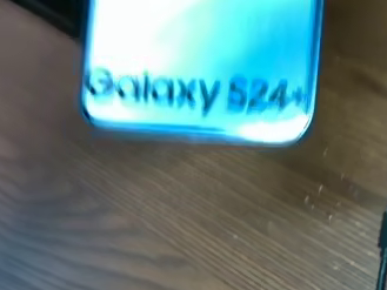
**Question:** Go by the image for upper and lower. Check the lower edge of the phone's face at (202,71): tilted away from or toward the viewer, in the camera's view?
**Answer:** toward

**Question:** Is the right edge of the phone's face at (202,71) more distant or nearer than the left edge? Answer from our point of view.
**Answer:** nearer

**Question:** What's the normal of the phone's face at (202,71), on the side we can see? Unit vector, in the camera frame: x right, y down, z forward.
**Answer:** (-0.39, -0.18, -0.90)

